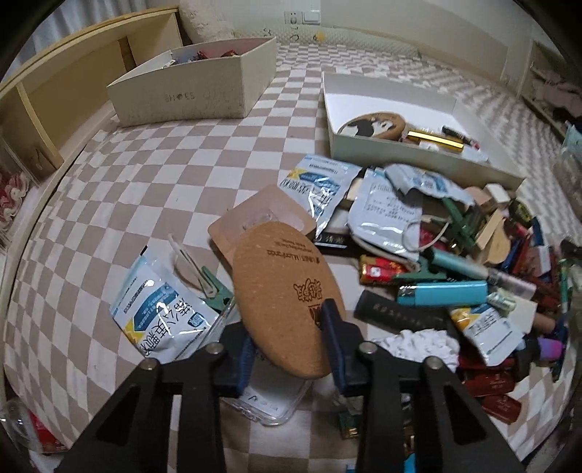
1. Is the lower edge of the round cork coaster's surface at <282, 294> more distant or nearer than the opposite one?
nearer
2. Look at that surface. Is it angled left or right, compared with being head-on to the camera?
right
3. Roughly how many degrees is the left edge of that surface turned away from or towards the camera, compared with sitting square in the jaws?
43° towards
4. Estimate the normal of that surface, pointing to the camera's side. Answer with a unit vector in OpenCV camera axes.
x=0.70, y=-0.44, z=-0.57
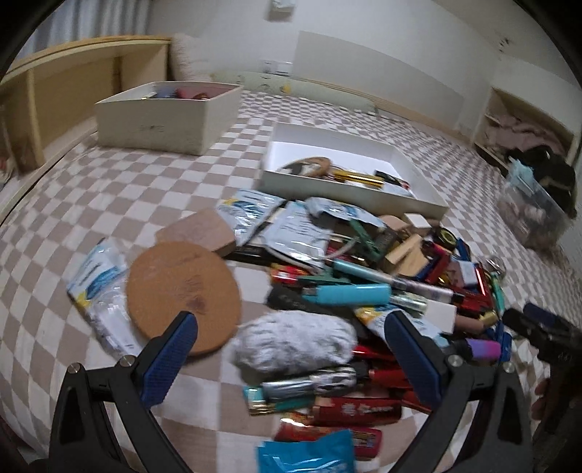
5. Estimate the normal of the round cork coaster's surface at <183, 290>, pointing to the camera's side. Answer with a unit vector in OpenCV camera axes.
x=0.50, y=-0.61, z=-0.62
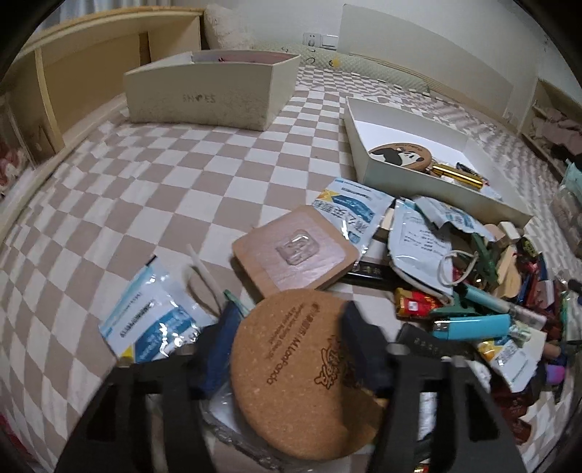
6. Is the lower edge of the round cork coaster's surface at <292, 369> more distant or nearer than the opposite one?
nearer
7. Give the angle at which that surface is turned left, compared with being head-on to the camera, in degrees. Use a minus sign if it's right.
-4
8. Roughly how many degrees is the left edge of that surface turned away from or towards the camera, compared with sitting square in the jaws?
2° towards
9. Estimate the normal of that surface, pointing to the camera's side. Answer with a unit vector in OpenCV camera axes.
x=0.06, y=-0.73, z=-0.68
